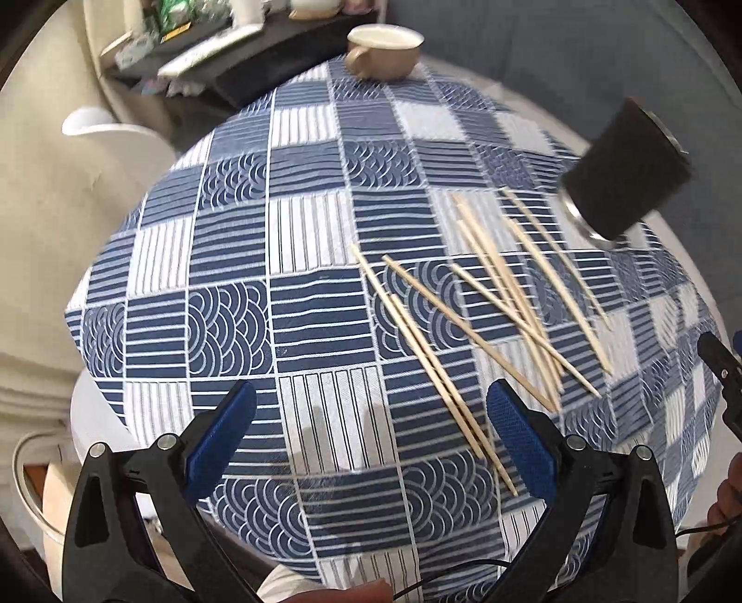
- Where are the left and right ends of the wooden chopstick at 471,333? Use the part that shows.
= 383,256 and 554,412
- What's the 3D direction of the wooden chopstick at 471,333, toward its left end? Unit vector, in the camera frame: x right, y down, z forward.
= [-0.75, -0.65, 0.12]
